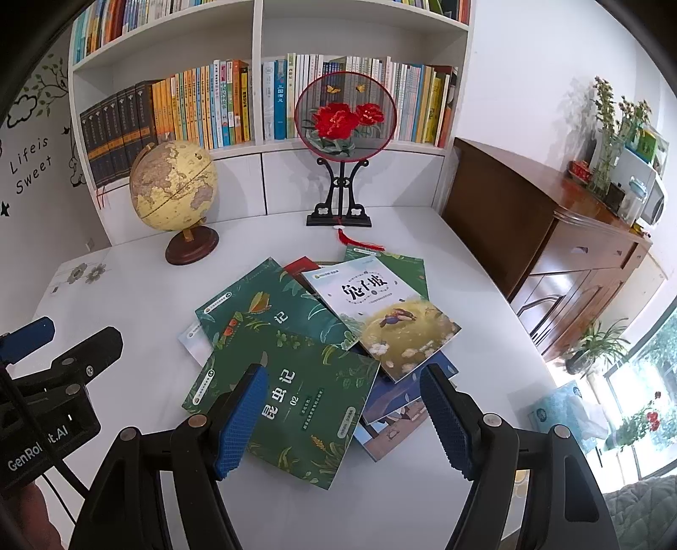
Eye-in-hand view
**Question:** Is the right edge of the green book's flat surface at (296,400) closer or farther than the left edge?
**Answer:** Closer.

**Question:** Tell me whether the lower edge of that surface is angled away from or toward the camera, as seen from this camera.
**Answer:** Toward the camera.

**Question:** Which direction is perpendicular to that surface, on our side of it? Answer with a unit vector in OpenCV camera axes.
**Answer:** x=-0.11, y=-0.63, z=-0.77

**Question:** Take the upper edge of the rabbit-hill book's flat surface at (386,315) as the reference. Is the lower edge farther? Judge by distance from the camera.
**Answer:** No.

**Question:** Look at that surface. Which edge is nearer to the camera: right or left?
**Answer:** The left edge.

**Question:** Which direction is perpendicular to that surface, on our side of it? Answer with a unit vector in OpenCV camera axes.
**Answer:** x=0.19, y=-0.77, z=-0.61

